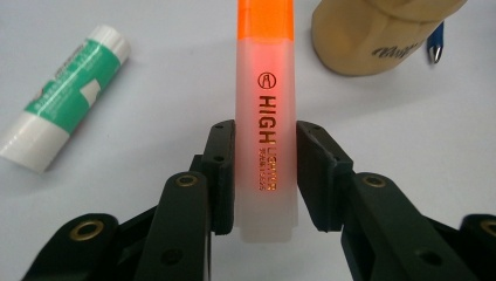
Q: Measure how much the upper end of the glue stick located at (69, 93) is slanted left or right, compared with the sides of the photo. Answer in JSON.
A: {"direction": "right", "degrees": 37}
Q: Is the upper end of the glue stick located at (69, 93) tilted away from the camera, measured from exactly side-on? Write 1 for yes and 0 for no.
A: 1
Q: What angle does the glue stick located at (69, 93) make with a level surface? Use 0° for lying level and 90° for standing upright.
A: 2°
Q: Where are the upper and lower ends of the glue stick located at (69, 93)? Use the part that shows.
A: (116, 31) and (16, 163)
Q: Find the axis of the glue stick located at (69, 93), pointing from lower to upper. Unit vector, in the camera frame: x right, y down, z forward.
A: x=0.34, y=-0.86, z=0.37
